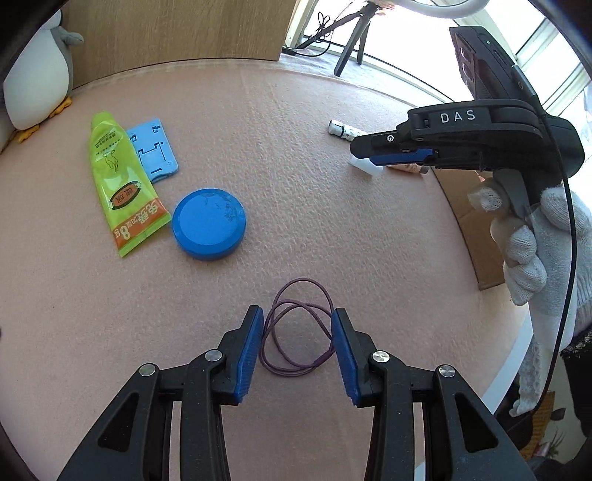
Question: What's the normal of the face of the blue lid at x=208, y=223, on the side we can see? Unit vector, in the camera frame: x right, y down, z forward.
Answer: x=0.31, y=-0.39, z=-0.86

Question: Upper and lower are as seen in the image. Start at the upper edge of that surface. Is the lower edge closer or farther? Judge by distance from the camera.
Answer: closer

